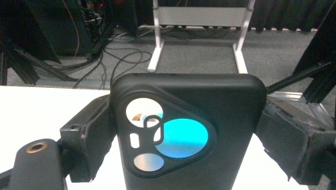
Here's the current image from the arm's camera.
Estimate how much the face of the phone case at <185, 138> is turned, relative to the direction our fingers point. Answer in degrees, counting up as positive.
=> -5
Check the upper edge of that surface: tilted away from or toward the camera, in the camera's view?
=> Toward the camera
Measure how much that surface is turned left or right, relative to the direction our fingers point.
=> 1° right
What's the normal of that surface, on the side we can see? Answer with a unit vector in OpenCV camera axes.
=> (0.02, 0.38, -0.92)
